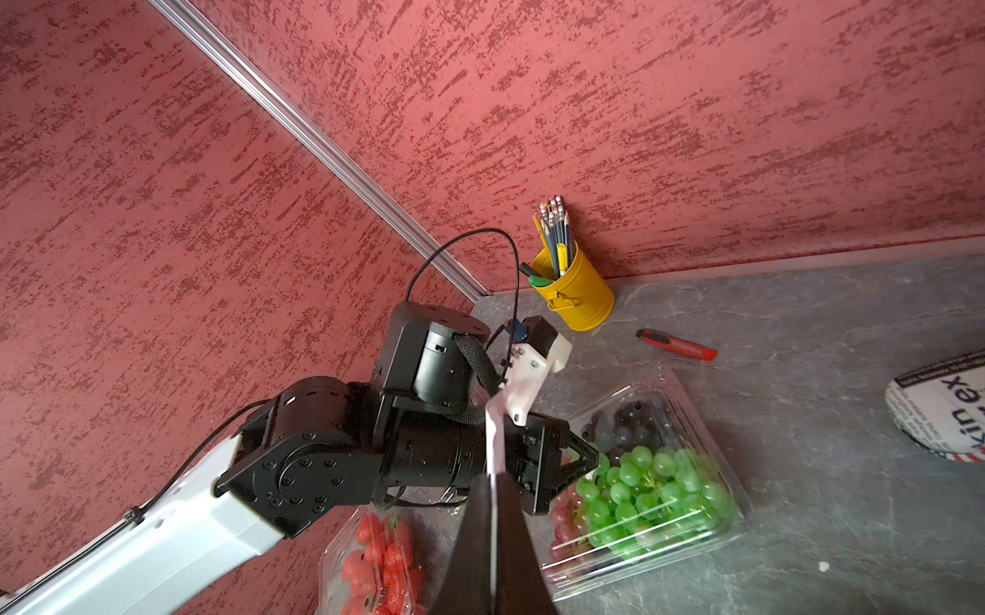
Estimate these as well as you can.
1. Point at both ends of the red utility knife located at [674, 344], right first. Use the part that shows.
[715, 357] and [636, 331]
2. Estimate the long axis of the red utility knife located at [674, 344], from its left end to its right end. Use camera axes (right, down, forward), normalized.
(0.53, 0.21, -0.82)
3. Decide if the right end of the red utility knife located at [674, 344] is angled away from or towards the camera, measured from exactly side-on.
Towards
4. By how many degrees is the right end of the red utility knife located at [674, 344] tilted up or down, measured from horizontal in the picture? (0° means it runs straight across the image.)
Down by 18°
